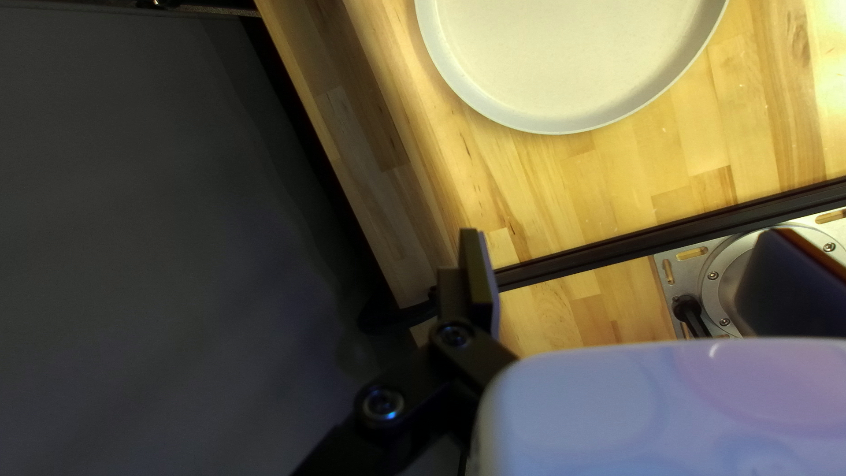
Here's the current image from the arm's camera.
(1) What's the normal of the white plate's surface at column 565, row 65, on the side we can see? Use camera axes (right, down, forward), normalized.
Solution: (-0.20, 0.38, -0.90)
